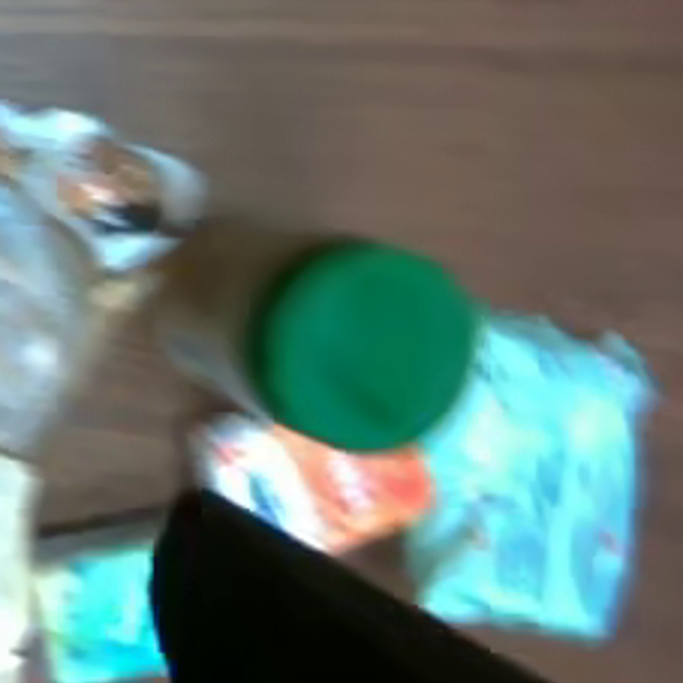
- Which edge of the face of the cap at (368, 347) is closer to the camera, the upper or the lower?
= upper
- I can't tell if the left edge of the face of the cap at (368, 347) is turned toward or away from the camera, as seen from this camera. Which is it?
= toward
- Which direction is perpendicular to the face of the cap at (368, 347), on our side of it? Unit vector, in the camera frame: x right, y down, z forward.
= (0.58, 0.21, -0.79)
